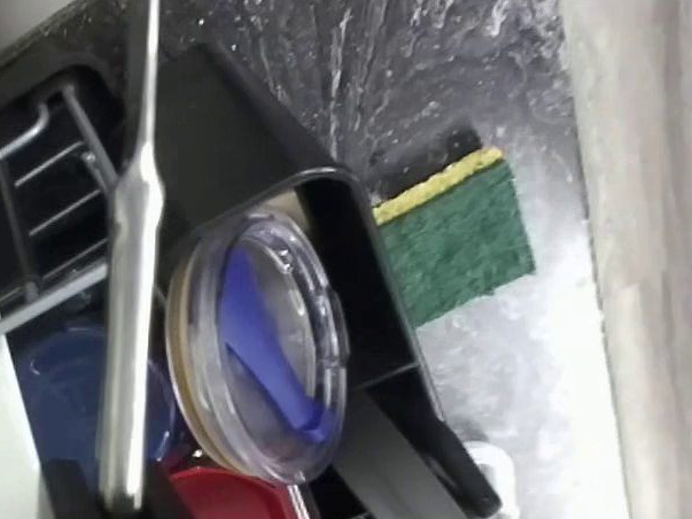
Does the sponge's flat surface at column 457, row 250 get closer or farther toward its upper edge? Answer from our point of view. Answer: closer
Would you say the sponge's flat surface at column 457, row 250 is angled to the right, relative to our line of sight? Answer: yep
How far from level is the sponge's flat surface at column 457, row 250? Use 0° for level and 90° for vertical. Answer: 2 degrees
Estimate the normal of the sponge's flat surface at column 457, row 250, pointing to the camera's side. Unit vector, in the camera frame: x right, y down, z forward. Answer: [0.35, 0.54, -0.76]
